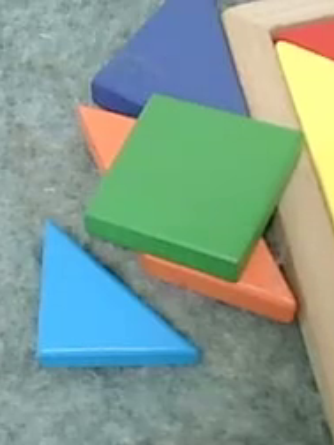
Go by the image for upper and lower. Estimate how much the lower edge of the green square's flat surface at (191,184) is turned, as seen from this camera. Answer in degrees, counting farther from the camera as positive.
-36

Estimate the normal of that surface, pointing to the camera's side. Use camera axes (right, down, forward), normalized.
(0.02, -0.56, -0.83)

